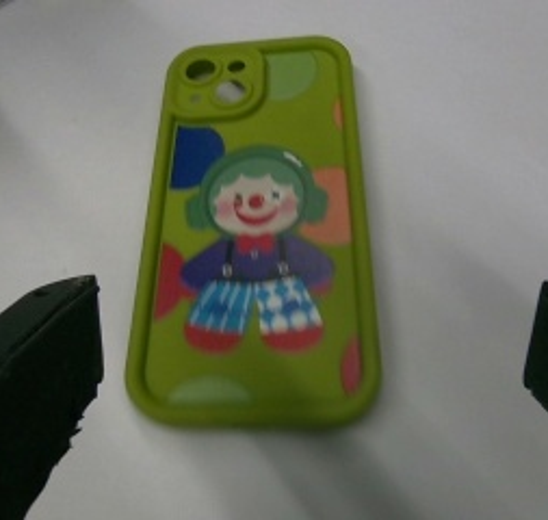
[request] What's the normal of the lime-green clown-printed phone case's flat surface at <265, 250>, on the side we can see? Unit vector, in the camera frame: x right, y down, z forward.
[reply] x=-0.11, y=-0.43, z=-0.90
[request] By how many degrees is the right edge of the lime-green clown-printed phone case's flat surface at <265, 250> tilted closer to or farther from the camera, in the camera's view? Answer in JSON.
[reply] {"direction": "closer", "degrees": 8}
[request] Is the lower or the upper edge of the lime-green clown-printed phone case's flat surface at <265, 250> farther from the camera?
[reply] Upper.
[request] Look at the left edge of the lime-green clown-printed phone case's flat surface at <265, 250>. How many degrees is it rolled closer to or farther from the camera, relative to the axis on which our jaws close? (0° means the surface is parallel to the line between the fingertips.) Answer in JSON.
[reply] {"direction": "farther", "degrees": 7}
